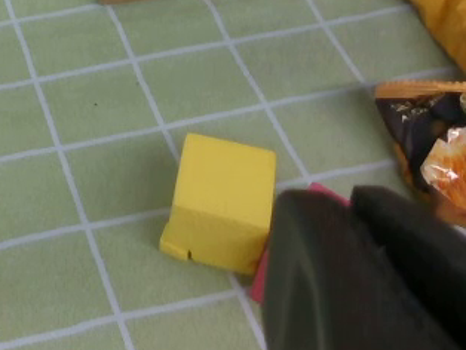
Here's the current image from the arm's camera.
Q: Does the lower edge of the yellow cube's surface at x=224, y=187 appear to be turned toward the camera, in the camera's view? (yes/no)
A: yes
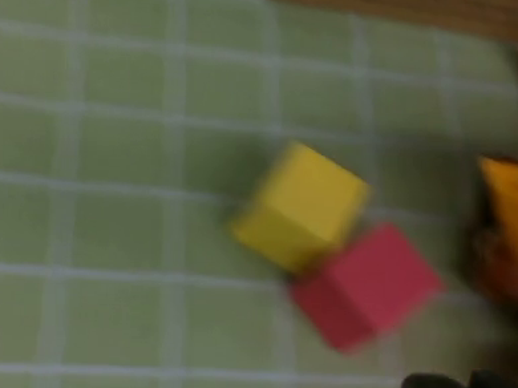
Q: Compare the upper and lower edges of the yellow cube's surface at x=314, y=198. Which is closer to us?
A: lower
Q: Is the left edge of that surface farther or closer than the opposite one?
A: closer
